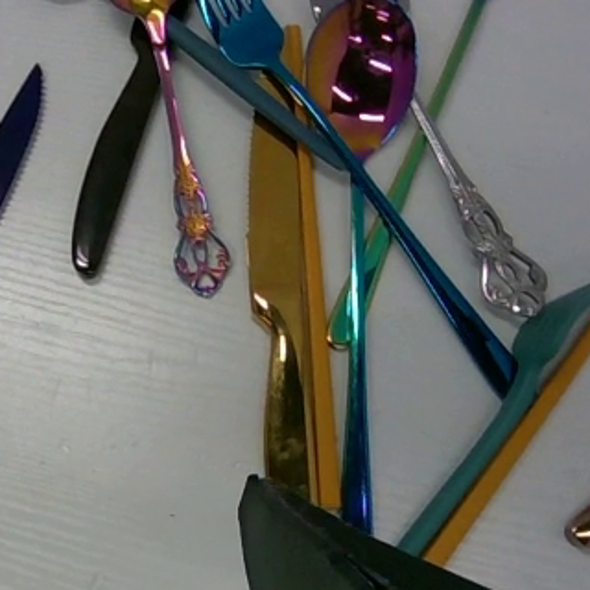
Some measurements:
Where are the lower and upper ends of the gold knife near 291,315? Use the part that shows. 306,510 and 274,113
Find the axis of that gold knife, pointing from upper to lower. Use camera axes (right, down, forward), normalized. [0.09, 0.95, -0.31]
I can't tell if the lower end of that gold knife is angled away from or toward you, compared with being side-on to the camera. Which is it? toward
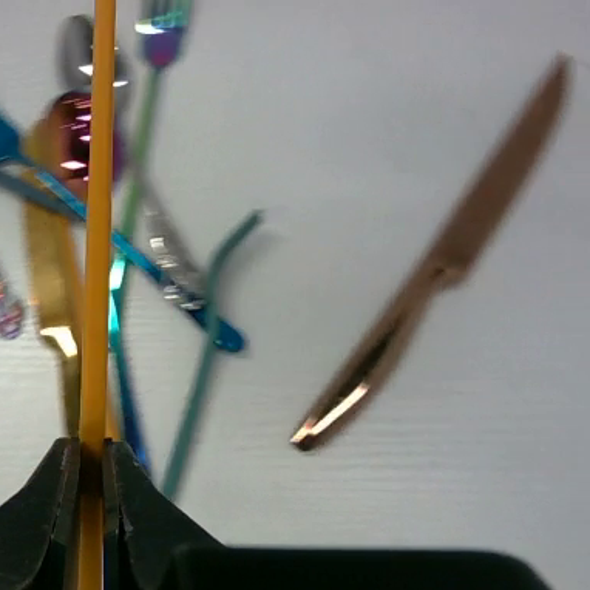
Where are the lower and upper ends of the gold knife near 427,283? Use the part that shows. 304,452 and 587,64
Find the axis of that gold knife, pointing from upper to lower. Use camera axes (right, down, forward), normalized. [-0.54, 0.78, -0.30]
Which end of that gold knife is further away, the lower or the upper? upper
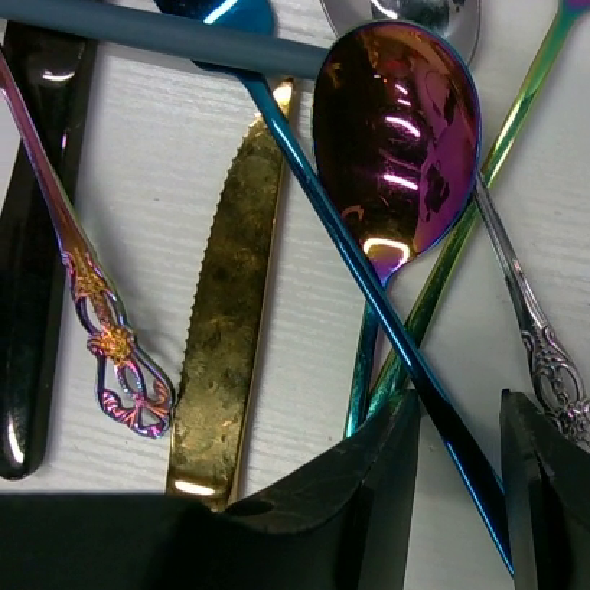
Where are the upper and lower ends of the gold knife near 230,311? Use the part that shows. 261,117 and 199,509
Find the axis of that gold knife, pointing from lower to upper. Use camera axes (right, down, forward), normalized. [0.17, -0.97, -0.17]
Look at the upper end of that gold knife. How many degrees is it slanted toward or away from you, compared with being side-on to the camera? 14° toward
